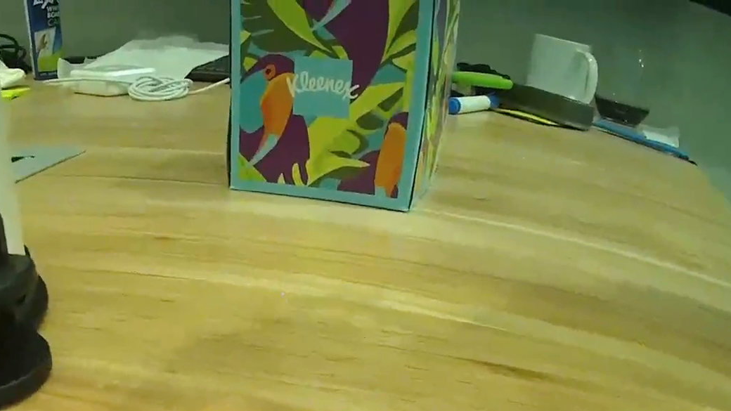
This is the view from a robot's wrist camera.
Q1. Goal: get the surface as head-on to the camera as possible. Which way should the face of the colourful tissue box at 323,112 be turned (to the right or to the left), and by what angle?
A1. Turn it to the right by 15 degrees

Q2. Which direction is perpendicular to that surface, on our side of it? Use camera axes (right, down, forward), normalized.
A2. [-0.21, 0.22, -0.95]

